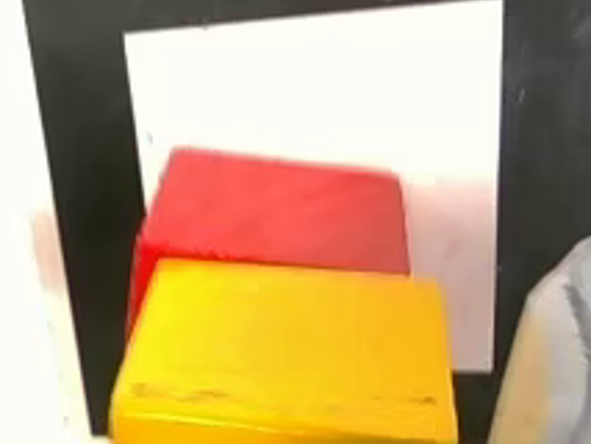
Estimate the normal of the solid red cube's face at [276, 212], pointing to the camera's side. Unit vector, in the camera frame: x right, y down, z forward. (0.14, -0.89, -0.43)
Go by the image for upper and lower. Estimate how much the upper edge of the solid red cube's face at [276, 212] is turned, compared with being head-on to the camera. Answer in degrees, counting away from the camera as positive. 65
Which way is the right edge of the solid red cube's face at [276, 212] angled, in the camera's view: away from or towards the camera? away
